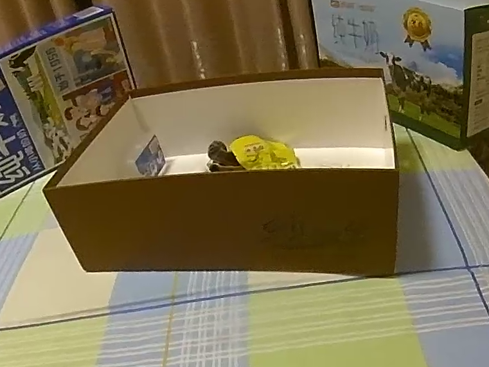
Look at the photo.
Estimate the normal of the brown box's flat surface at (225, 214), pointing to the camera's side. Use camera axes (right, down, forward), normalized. x=-0.18, y=0.57, z=-0.80
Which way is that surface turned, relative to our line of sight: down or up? down
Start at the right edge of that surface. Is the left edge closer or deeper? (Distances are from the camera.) deeper
